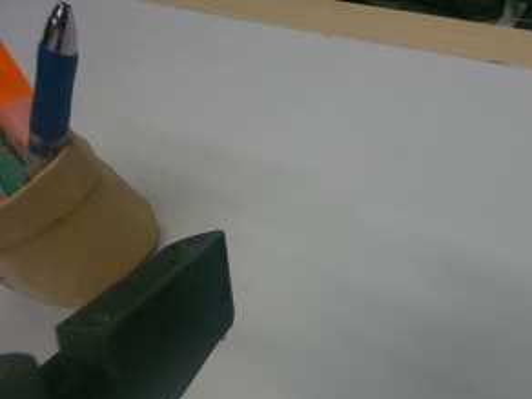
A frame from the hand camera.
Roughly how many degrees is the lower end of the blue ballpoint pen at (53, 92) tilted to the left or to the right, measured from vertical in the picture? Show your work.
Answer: Ends: lower (40, 177); upper (65, 3)
Result: 8° left
